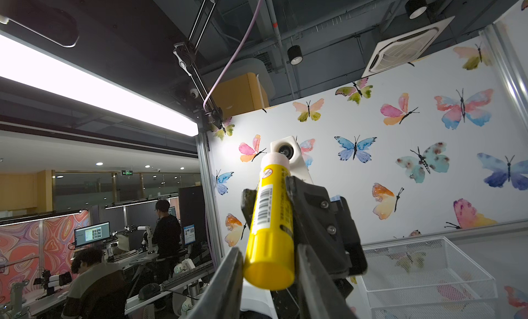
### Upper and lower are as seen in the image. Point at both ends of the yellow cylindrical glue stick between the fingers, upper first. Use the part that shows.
column 274, row 152 and column 269, row 290

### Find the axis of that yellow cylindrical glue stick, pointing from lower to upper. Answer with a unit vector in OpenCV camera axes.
x=0.07, y=-0.54, z=0.84

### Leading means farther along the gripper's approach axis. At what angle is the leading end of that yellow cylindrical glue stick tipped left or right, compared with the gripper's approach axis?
3° right

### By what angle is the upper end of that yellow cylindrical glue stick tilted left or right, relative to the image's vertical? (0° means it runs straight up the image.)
2° right

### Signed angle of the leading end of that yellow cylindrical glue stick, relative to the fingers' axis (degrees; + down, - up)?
-5

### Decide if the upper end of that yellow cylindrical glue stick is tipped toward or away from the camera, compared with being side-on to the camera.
away

